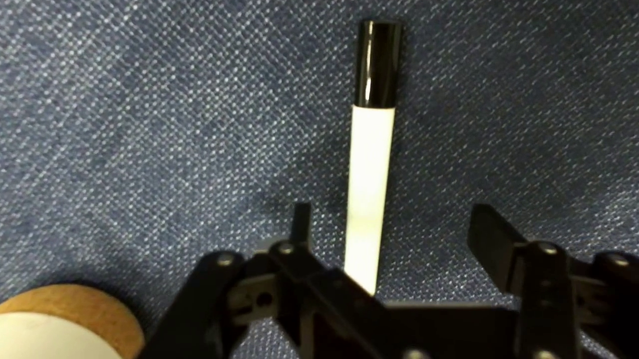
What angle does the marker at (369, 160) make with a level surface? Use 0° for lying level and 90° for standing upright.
0 degrees
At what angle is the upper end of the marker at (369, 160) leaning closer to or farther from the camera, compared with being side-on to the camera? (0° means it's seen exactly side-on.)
22 degrees closer to the camera
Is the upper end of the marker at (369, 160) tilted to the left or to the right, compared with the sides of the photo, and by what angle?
5 degrees to the right
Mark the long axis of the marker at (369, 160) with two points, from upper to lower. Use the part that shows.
(381, 20) and (359, 293)
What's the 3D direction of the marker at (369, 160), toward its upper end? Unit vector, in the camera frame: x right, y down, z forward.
(0.02, -0.92, -0.38)
